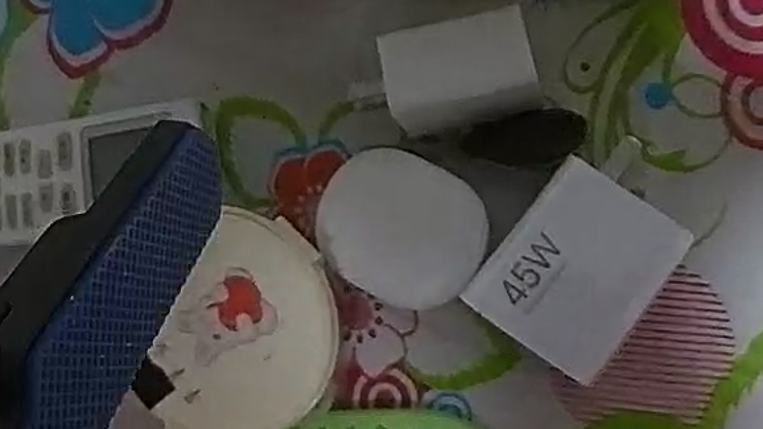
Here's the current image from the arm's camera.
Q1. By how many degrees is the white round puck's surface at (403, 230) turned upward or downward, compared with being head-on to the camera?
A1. 5° up

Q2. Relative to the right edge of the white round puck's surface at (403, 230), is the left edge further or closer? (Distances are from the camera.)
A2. further

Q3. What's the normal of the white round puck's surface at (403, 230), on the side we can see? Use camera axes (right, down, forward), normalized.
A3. (-0.24, -0.10, -0.97)

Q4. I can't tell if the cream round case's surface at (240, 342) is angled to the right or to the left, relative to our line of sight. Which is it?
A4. left

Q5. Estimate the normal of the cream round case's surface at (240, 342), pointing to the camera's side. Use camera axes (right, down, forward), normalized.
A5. (-0.23, -0.12, -0.96)

